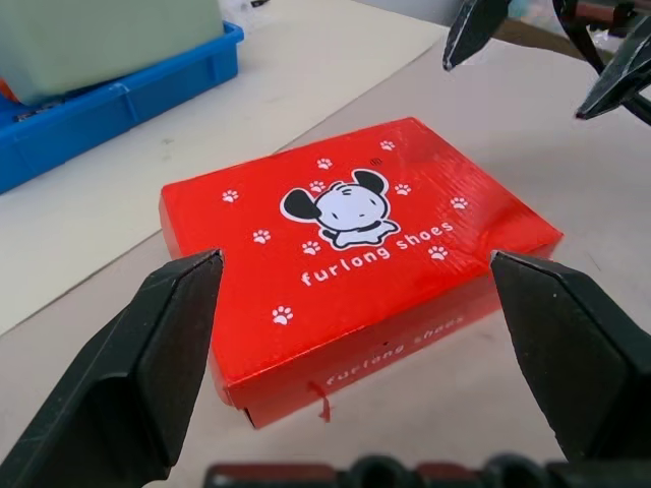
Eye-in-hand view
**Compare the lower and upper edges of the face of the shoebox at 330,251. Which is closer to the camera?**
Lower

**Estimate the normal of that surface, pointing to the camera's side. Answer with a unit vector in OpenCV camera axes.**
[0.00, -0.67, -0.74]

